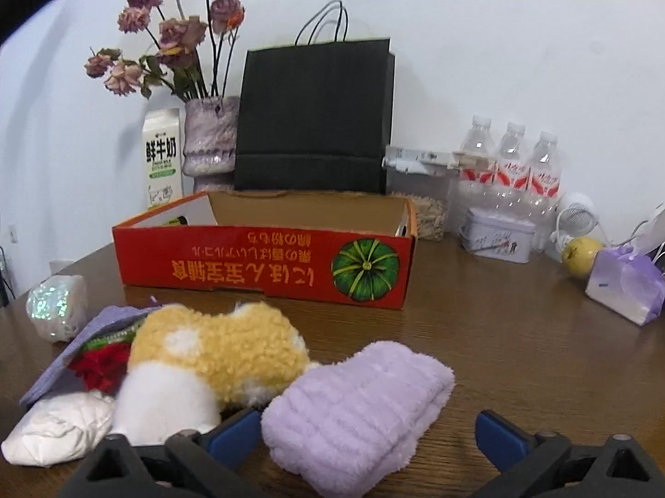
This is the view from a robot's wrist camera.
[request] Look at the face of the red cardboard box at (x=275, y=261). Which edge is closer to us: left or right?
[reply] right
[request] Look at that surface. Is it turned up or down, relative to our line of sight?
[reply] down
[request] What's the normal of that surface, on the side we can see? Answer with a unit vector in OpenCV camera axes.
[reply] (-0.18, 0.33, -0.92)
